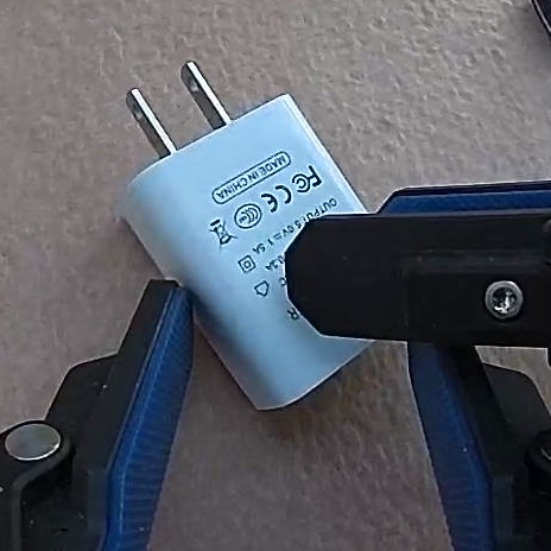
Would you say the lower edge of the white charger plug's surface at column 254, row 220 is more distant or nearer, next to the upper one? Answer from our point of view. Nearer.
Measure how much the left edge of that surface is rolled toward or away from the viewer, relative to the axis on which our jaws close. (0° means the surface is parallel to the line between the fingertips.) Toward by 18°.
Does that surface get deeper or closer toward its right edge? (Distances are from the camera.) Deeper.
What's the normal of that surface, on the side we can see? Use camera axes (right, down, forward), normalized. (0.29, -0.20, -0.94)
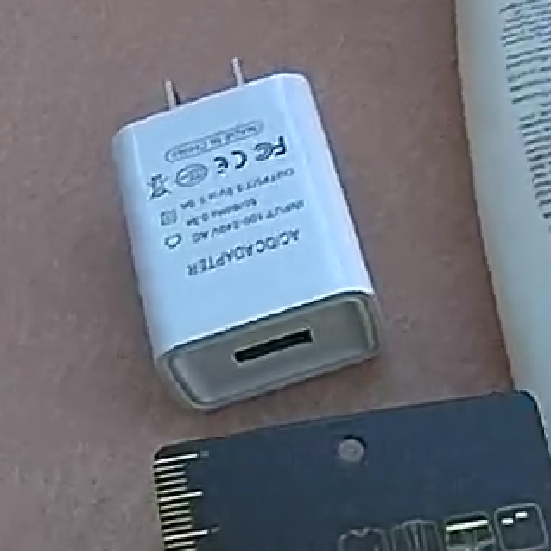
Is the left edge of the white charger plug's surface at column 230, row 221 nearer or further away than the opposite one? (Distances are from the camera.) Further away.
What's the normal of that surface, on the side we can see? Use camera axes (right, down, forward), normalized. (-0.25, -0.49, -0.83)
